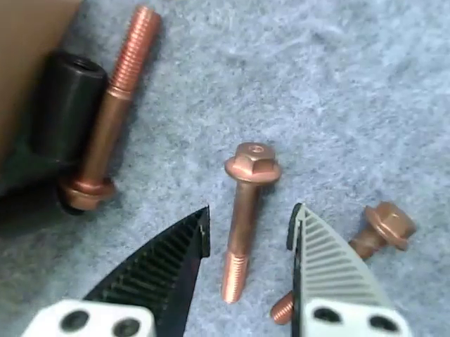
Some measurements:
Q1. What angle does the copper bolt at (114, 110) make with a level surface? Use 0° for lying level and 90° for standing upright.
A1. 1°

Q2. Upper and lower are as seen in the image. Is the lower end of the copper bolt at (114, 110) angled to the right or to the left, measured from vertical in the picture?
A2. Left

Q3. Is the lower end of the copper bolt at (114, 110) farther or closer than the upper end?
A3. Farther

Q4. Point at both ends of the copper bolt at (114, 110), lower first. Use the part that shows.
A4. (79, 209) and (149, 8)

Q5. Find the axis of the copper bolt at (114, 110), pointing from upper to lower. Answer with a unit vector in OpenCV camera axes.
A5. x=-0.44, y=0.82, z=0.37

